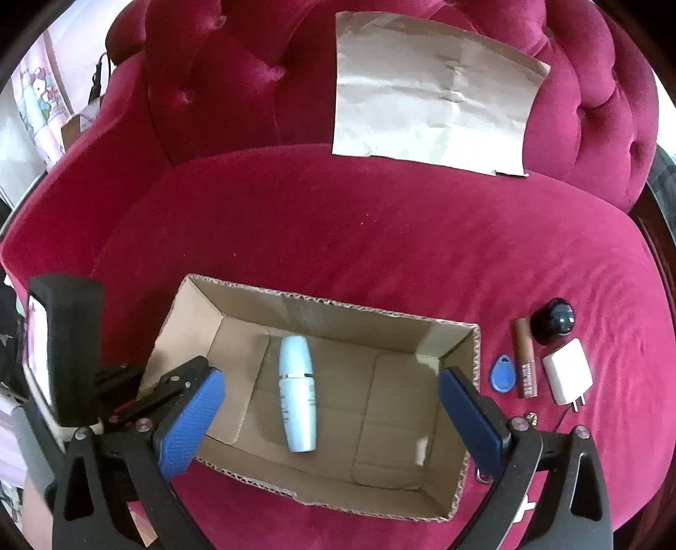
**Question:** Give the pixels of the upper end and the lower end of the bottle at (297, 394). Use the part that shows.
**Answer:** (293, 335) and (301, 452)

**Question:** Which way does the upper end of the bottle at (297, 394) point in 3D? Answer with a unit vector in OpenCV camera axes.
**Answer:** x=-0.10, y=-0.87, z=0.49

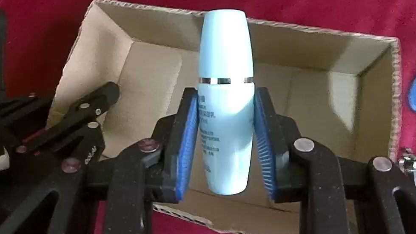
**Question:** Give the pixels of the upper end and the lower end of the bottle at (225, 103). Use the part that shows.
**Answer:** (224, 9) and (226, 195)

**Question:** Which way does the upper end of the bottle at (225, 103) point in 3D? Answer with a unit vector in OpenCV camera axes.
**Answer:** x=-0.02, y=-0.96, z=-0.26

